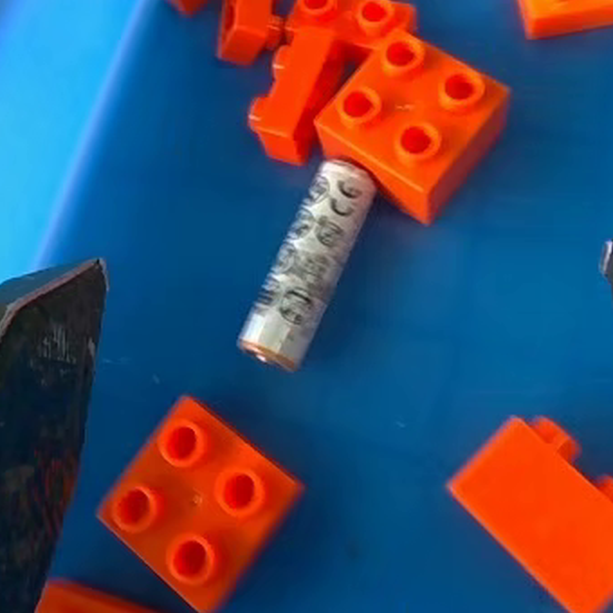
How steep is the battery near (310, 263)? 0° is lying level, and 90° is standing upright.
2°

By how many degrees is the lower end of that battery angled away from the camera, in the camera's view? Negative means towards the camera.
-17

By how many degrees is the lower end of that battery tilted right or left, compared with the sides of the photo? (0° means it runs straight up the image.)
24° left

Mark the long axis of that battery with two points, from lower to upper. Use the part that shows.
(265, 362) and (354, 165)

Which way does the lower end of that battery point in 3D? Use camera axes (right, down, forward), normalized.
(-0.40, 0.89, -0.23)

